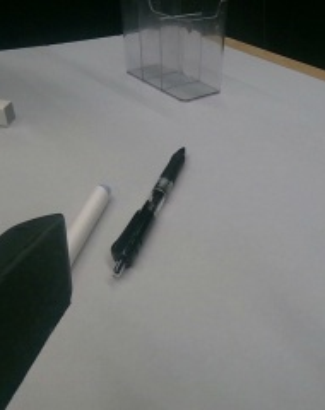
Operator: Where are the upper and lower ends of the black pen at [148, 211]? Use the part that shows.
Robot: [186, 149] and [110, 274]
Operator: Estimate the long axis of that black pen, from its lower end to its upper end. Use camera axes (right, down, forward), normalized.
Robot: x=0.34, y=-0.60, z=0.73
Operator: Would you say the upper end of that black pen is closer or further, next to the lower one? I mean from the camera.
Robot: Further.
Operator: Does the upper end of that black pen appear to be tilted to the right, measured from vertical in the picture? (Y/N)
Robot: Y
